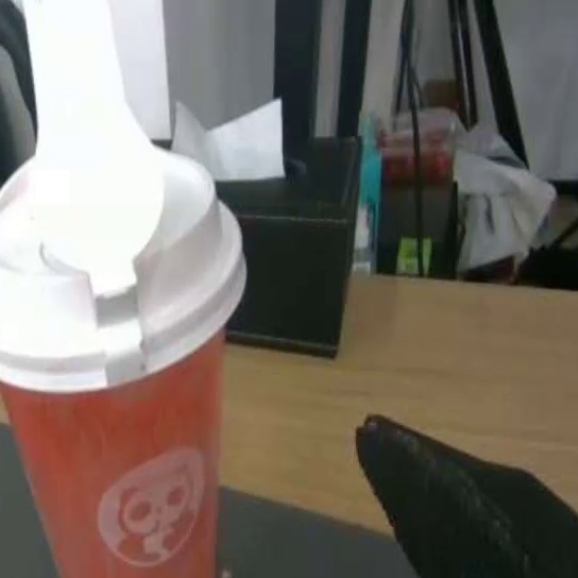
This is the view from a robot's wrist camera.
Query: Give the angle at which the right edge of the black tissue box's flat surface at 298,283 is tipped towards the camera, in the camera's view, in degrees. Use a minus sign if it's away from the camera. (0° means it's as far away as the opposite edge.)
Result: 6
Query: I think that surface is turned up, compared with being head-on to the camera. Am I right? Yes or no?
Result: No.
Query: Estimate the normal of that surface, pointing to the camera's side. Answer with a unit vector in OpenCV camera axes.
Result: [-0.11, 0.46, -0.88]
